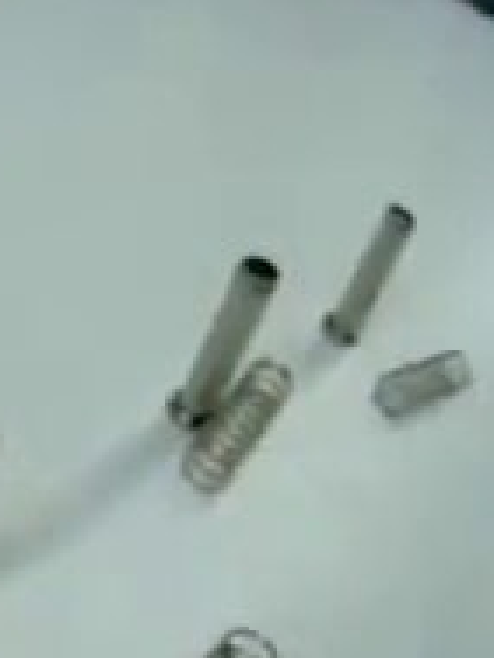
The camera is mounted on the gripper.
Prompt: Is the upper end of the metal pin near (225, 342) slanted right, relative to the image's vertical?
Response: yep

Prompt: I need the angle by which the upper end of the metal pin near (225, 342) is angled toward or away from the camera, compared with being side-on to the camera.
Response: 38 deg toward

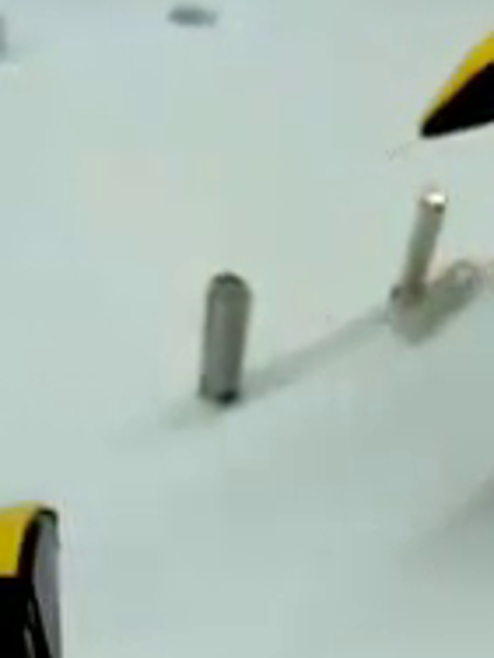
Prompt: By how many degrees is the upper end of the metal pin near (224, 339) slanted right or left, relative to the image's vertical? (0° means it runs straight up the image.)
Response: 7 deg right

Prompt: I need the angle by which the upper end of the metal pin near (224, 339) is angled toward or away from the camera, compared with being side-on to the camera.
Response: 47 deg toward

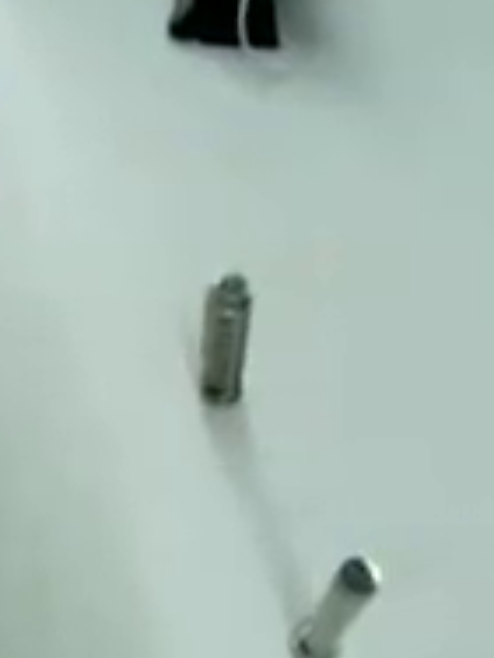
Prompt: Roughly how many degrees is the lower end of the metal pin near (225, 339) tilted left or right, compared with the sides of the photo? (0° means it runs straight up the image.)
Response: 6 deg left

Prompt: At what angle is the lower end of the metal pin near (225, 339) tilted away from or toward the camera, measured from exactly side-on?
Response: 50 deg away

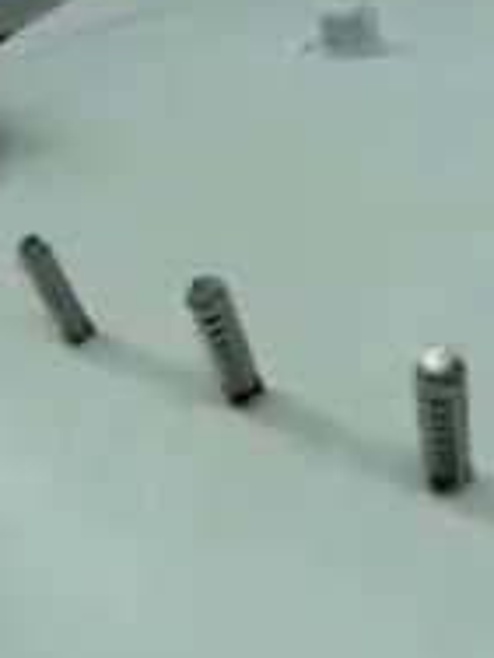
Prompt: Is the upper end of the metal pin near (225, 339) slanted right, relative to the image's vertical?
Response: nope

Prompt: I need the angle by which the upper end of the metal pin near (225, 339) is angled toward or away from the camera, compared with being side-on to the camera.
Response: 40 deg toward

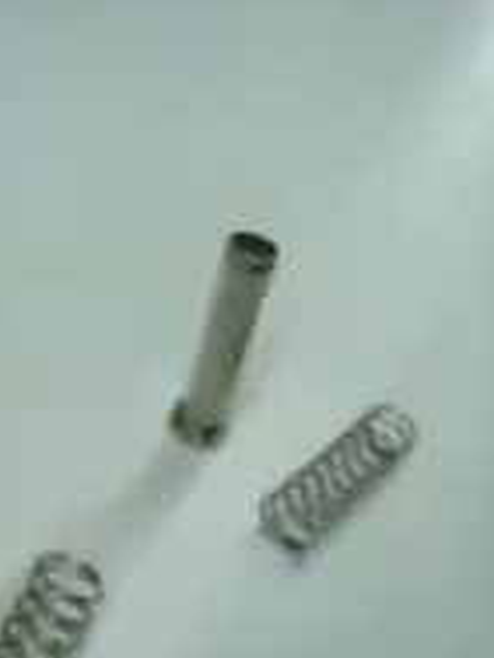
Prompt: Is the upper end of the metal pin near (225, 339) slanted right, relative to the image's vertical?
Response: yep

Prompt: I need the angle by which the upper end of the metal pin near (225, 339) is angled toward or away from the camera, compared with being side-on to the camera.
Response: 39 deg toward

